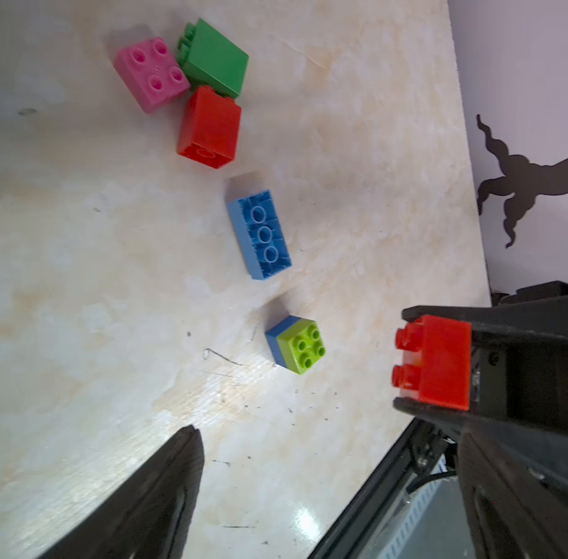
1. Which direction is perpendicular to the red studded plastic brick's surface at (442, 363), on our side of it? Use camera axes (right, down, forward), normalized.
(-0.10, -0.31, -0.95)
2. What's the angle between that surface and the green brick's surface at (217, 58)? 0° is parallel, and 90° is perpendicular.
45°.
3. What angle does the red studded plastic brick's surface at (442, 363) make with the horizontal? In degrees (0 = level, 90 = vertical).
44°.
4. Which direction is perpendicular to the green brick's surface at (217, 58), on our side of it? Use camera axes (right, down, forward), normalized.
(0.56, 0.05, -0.82)
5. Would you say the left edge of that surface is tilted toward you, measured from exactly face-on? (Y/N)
Y
